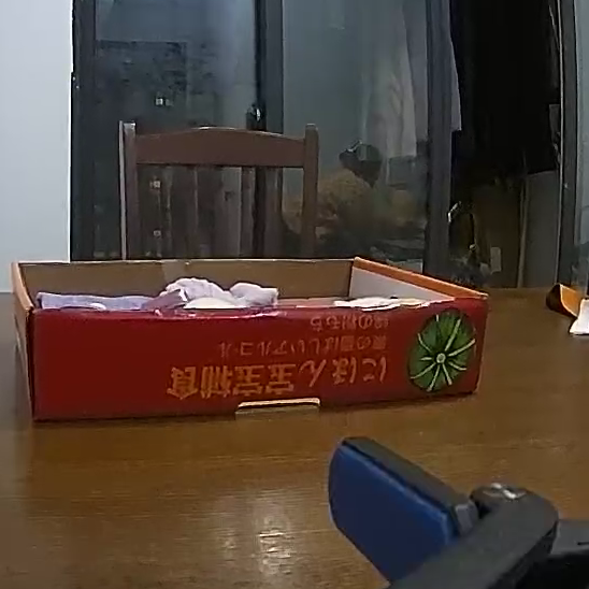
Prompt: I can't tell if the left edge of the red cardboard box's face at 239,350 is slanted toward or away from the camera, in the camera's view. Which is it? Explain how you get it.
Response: Normal (right, down, forward): [0.34, 0.22, -0.92]
Result: toward the camera

